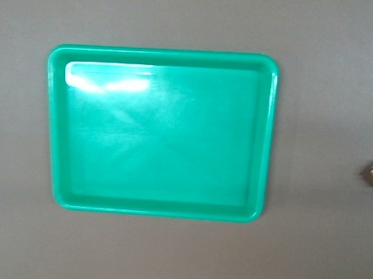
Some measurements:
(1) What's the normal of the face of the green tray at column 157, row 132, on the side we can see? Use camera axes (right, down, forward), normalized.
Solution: (-0.06, 0.12, -0.99)
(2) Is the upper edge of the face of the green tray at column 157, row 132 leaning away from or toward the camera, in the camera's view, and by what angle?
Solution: Toward the camera by 6 degrees.
